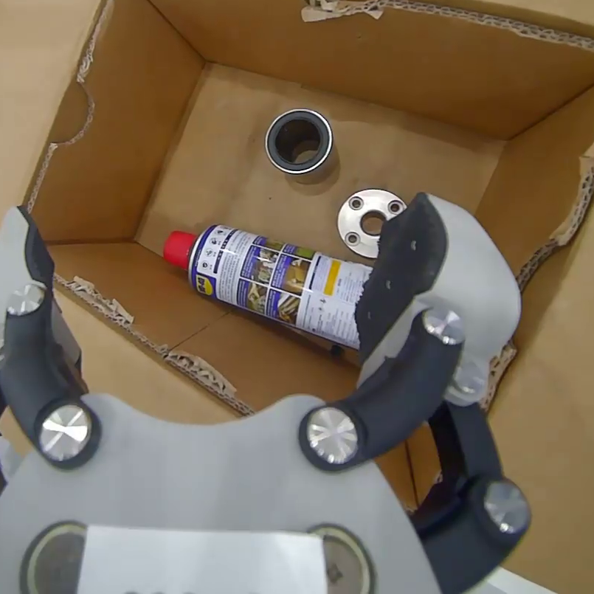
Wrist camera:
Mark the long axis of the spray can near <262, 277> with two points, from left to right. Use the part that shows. <166, 241> and <368, 315>
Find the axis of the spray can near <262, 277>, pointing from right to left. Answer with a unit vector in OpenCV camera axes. x=-0.94, y=-0.33, z=0.13
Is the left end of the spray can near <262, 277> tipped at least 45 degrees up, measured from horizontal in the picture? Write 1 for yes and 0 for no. 0
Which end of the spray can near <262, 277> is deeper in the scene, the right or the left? The left end
